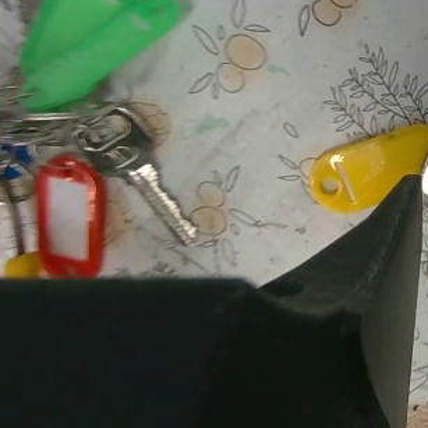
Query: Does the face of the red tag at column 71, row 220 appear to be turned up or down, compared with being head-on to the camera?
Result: Down
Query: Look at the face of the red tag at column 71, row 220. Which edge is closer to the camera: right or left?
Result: Right
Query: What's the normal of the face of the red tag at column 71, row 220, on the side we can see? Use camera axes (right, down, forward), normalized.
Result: (-0.41, 0.40, -0.82)
